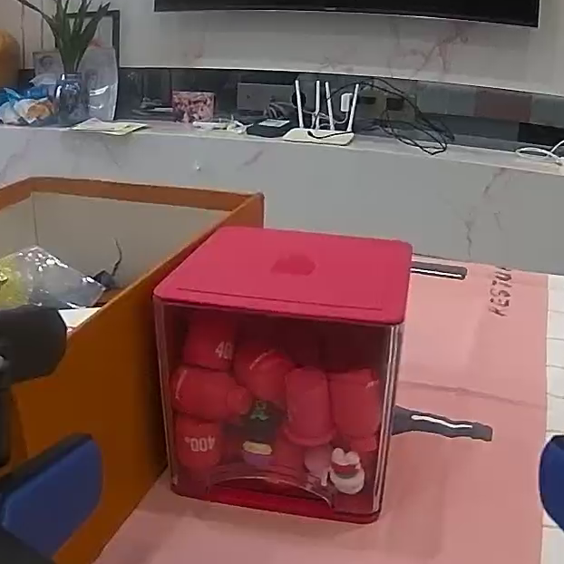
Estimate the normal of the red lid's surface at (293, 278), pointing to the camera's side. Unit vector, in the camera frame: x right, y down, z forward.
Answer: (0.01, -0.92, -0.38)
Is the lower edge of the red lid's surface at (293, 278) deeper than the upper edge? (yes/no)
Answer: No.
